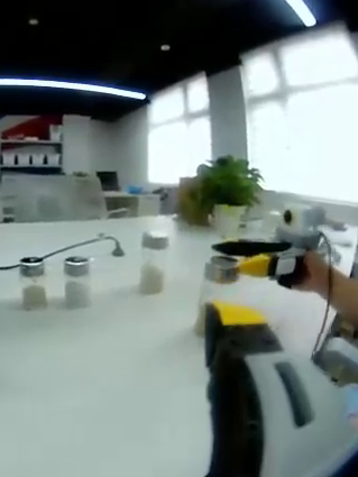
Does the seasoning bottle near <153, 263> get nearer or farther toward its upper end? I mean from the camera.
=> nearer
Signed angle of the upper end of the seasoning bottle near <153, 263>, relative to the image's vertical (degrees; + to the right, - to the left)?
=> 5
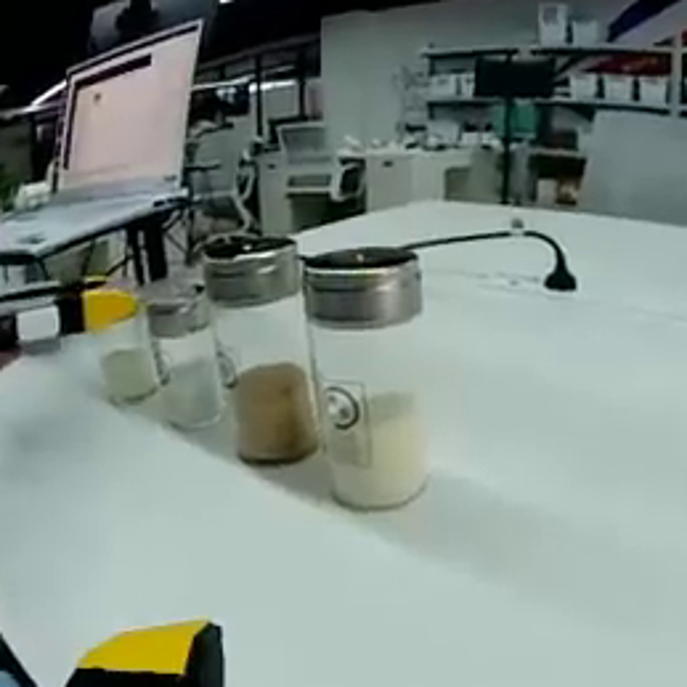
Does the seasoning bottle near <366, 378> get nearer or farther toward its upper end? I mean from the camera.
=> nearer
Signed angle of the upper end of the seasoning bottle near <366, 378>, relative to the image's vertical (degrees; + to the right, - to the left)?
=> -5
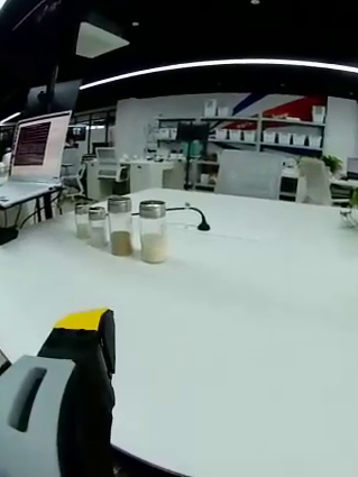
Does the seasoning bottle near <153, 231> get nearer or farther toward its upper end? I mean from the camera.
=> nearer
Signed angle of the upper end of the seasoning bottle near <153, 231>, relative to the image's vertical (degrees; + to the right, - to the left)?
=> -3
